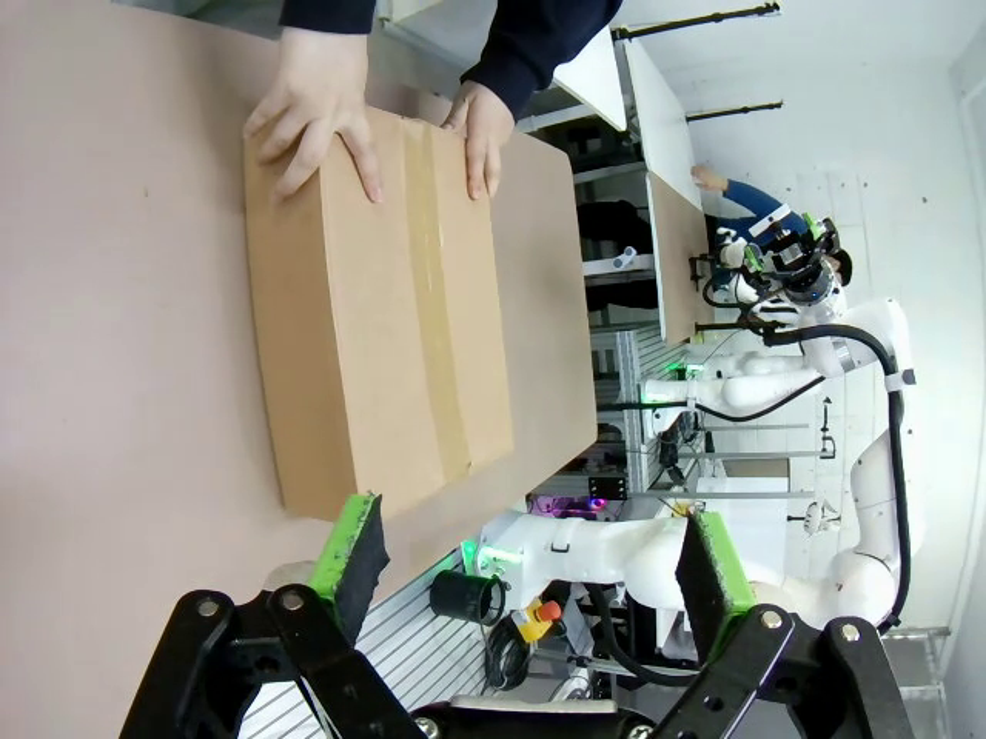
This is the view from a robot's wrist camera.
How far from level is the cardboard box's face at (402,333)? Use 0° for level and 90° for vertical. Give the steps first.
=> Normal (right, down, forward): (0.85, -0.04, -0.53)
Up: (0.86, -0.05, -0.51)
Result: 1°.
